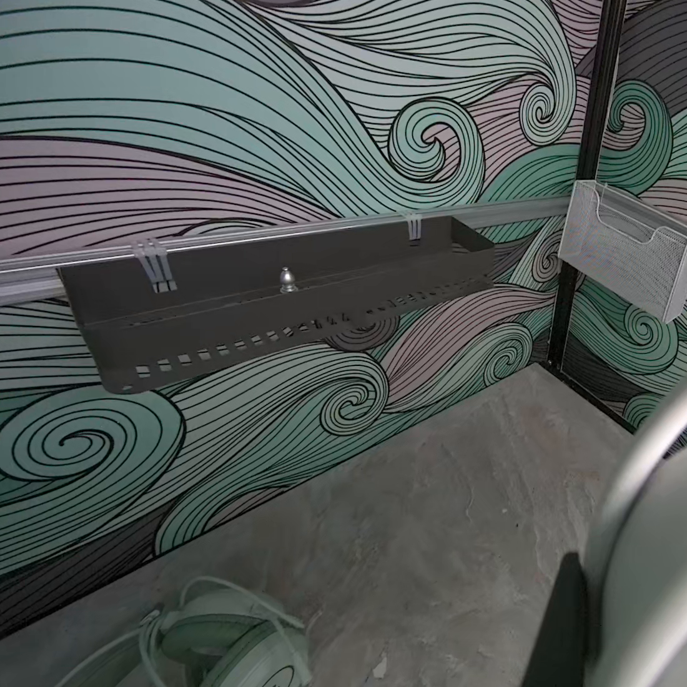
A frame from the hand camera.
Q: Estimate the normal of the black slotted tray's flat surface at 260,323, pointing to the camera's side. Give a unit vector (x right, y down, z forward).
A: [0.40, 0.50, -0.77]
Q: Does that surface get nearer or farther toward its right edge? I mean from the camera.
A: farther
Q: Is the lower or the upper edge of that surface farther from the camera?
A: lower
